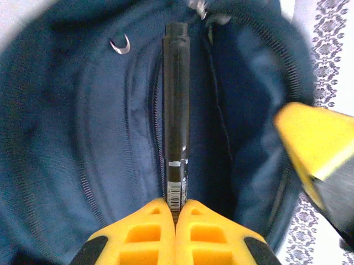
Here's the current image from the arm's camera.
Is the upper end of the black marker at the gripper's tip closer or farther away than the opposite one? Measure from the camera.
Closer

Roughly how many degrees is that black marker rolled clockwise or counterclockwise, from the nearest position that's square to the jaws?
0°

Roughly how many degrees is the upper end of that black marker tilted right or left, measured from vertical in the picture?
1° right

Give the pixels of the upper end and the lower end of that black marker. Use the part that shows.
(177, 22) and (175, 223)

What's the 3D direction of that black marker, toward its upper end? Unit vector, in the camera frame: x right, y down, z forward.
[0.01, -0.96, -0.28]

